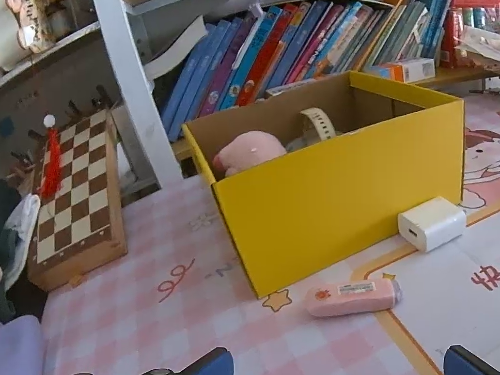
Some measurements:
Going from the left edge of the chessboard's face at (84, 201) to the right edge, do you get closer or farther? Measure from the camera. Closer.
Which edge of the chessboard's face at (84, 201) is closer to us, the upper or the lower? Lower.
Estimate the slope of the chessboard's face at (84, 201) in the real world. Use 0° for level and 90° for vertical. 25 degrees.
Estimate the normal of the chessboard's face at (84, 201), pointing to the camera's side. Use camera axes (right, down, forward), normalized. [-0.17, -0.60, -0.78]
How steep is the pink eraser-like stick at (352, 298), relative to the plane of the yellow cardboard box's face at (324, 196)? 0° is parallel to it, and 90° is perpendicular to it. 21 degrees.
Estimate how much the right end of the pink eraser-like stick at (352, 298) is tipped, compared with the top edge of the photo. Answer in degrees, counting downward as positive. -7
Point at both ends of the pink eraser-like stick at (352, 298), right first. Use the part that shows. (399, 292) and (304, 304)
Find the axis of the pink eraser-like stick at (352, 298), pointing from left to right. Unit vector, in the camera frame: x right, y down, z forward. [0.98, -0.13, -0.16]
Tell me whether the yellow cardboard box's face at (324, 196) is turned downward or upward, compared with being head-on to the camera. Down.
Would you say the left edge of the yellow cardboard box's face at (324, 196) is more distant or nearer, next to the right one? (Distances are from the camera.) Nearer.
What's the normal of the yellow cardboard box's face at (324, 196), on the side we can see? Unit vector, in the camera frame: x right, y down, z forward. [0.28, 0.38, -0.88]
